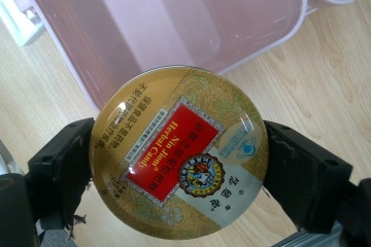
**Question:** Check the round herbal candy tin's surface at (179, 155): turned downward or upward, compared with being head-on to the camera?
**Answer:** Down.

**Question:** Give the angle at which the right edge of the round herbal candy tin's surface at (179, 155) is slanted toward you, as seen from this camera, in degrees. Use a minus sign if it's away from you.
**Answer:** -6

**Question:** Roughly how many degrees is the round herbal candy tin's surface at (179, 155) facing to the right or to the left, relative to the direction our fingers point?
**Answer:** Left by 1 degree.

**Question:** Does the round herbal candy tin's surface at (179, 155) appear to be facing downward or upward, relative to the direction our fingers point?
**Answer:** Up.

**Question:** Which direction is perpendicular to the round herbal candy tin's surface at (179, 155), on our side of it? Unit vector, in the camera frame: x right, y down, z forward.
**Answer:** [0.13, 0.13, -0.98]

